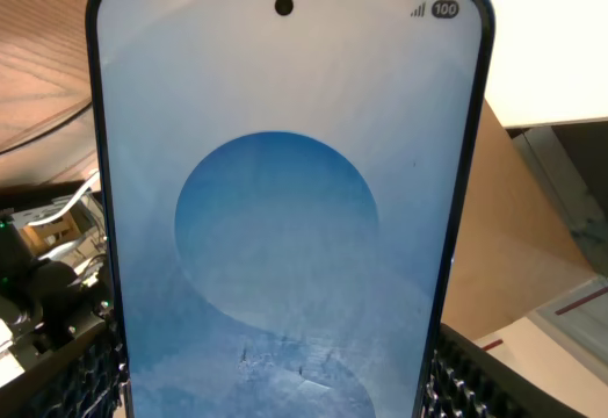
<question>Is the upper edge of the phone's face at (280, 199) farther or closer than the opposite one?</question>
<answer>closer</answer>
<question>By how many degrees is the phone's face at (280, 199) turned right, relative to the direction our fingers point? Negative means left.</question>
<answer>-3</answer>
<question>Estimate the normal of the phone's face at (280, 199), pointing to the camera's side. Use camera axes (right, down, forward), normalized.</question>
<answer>(0.03, 0.29, -0.96)</answer>
